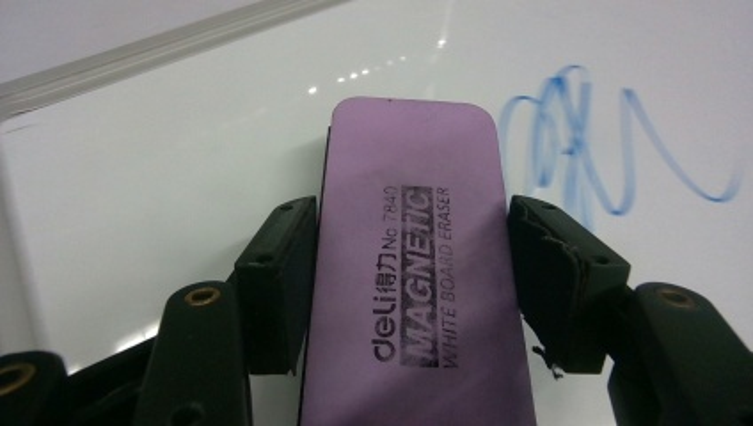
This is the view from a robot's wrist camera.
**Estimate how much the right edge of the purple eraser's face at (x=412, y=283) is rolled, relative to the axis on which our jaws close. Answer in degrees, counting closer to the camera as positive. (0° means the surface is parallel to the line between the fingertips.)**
-2

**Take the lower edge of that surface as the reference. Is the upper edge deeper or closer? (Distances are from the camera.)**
Deeper.

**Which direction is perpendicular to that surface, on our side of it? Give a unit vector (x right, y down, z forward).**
(0.04, -0.43, -0.90)

